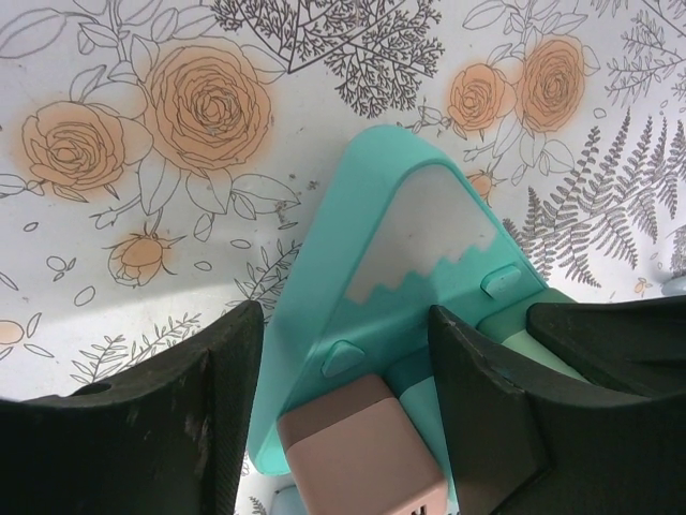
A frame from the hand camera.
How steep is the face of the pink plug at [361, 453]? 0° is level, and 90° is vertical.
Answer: 74 degrees
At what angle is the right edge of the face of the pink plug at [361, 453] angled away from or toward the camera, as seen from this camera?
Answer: Toward by 7 degrees
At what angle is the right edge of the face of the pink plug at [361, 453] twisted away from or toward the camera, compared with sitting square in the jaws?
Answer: Toward by 8 degrees
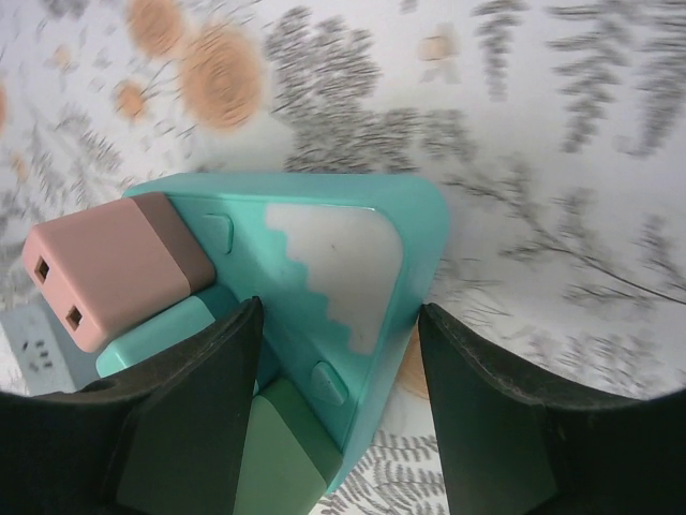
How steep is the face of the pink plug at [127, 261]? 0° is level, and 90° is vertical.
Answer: 72 degrees
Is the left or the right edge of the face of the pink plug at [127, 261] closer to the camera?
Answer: Left
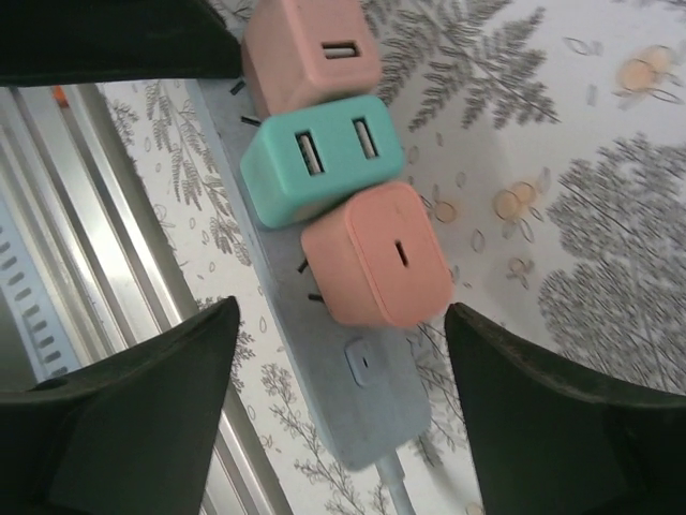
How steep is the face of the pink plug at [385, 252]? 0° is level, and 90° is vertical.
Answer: 46 degrees
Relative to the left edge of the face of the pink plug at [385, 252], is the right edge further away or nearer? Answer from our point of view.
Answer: Further away
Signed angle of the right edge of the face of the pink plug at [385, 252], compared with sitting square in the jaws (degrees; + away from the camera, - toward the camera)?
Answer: 25
